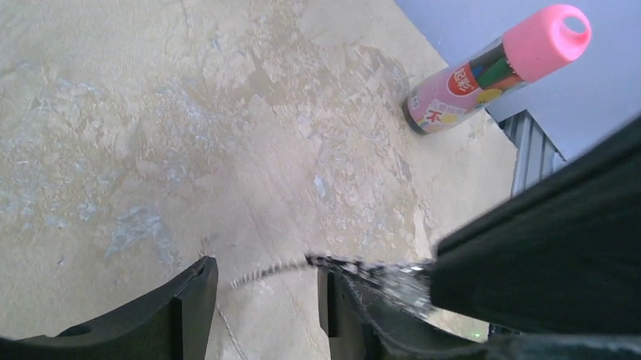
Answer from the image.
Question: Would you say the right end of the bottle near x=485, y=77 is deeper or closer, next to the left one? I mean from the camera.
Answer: closer

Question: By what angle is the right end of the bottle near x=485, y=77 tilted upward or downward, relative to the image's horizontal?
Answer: up by 31°

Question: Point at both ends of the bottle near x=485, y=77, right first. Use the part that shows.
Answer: x=586, y=16 and x=408, y=123

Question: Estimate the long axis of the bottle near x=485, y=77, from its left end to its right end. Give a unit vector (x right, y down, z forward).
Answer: (0.59, -0.34, -0.73)

